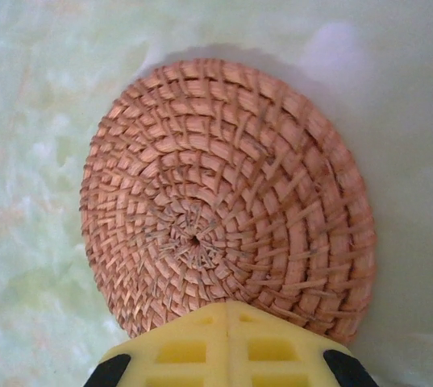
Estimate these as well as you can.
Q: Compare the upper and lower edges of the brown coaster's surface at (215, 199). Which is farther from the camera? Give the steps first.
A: Normal (right, down, forward): (-0.51, 0.13, -0.85)
Result: Lower.
